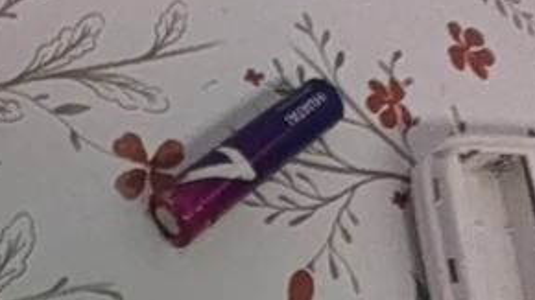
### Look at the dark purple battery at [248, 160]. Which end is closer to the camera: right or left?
Left

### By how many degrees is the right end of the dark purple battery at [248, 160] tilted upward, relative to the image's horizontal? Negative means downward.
40

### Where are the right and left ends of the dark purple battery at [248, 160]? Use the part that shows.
[335, 89] and [162, 232]

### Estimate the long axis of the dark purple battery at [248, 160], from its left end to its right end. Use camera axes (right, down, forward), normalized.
(0.64, -0.54, 0.54)

